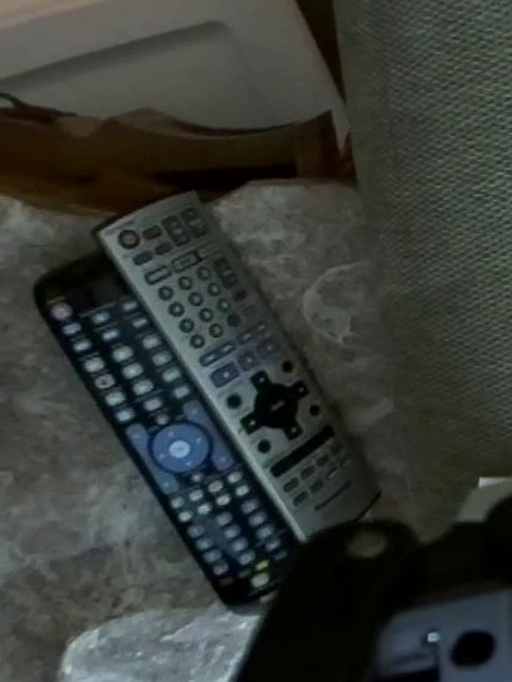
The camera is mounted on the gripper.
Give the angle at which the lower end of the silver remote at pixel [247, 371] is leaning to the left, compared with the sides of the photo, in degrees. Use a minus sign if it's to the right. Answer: -32
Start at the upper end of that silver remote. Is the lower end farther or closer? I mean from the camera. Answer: Farther.
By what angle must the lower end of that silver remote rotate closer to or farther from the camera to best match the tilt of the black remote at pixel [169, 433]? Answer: 0 degrees.
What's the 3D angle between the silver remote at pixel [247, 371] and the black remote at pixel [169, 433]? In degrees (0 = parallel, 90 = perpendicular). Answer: 1 degree.
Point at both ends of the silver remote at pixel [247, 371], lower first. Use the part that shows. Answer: [344, 526] and [144, 206]
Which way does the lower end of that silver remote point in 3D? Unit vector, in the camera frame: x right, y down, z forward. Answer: (0.48, 0.86, 0.16)
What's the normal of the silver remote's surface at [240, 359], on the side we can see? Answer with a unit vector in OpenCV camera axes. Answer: (0.43, -0.07, -0.90)
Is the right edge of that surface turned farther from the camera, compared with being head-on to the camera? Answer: Yep.
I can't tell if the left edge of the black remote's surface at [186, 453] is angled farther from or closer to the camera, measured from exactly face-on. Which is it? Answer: Farther.
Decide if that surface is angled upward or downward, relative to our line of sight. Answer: Down.
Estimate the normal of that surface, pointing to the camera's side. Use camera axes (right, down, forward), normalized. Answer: (-0.23, 0.30, -0.92)
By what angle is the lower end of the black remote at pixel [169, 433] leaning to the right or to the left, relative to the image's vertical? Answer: Right by 33 degrees.
